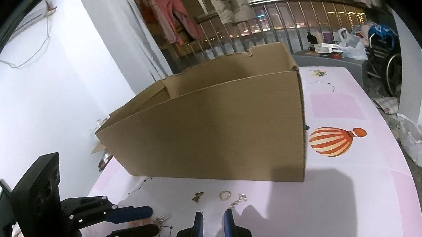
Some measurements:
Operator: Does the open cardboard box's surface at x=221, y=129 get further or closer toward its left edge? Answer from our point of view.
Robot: Further.
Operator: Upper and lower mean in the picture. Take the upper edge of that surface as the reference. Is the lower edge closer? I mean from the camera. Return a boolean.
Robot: False
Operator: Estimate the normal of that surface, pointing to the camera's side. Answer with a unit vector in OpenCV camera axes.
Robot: [-0.32, 0.57, -0.76]
